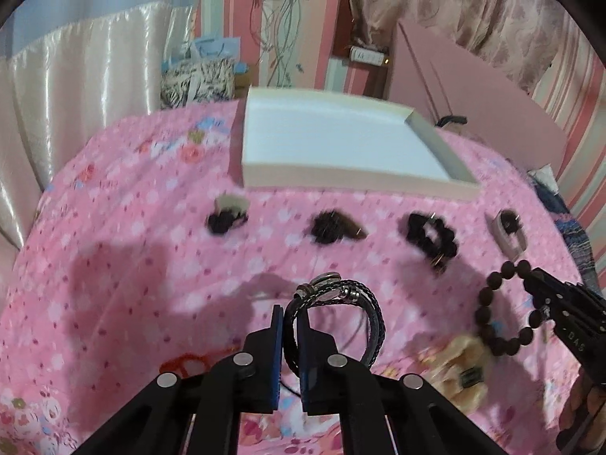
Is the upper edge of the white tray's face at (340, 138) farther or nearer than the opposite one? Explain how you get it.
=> Normal (right, down, forward): [0.14, -0.62, -0.77]
Result: Farther
